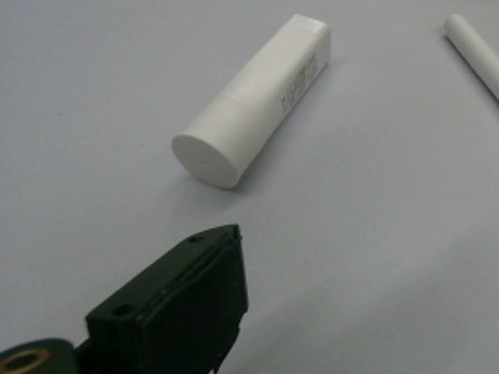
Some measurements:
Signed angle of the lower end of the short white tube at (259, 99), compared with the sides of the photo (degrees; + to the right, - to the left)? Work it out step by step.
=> Ends: lower (195, 176); upper (323, 21)
Result: -40
